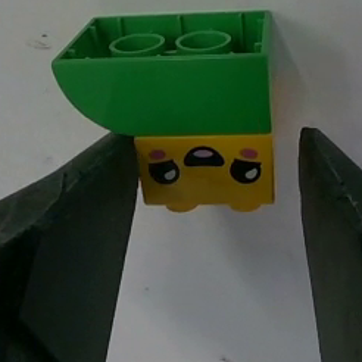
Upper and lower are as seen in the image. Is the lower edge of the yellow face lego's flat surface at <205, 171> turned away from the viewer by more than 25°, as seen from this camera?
yes
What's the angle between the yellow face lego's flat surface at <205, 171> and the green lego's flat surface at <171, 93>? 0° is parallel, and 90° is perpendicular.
0°
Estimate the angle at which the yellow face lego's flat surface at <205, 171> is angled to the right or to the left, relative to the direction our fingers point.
left by 4°
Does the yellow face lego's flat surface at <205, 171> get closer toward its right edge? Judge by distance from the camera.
yes
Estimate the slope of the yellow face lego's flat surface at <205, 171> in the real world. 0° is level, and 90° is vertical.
1°
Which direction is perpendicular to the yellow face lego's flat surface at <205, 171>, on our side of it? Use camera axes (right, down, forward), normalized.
x=-0.16, y=0.58, z=-0.80
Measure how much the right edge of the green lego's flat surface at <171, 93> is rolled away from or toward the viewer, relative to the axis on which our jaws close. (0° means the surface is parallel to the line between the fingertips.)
toward by 4°
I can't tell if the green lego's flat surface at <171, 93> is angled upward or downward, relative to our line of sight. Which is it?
down
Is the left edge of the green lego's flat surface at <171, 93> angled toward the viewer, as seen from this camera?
no
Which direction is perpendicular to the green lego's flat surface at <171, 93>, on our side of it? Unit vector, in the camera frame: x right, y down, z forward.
x=-0.15, y=0.58, z=-0.80
